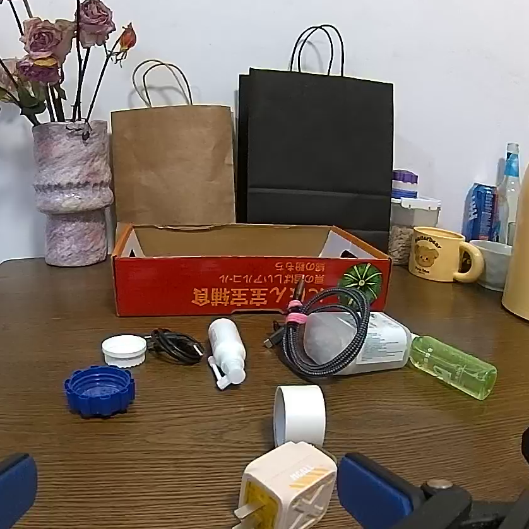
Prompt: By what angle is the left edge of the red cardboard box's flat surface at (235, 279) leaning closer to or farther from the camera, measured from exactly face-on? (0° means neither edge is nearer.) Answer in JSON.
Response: {"direction": "closer", "degrees": 8}

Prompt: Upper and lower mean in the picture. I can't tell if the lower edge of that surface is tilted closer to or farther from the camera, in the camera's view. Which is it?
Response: farther

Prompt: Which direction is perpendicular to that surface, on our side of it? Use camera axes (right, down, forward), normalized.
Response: (0.19, 0.30, -0.94)

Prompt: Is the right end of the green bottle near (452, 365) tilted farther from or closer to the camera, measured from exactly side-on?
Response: closer

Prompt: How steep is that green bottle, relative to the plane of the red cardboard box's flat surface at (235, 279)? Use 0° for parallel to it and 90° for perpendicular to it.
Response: 61 degrees

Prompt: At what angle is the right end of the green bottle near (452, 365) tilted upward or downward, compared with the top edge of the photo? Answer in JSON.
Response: {"direction": "down", "degrees": 26}

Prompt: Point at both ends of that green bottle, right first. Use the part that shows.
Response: (493, 386) and (411, 345)

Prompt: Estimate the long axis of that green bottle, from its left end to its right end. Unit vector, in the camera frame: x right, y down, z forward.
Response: (0.64, 0.24, -0.73)

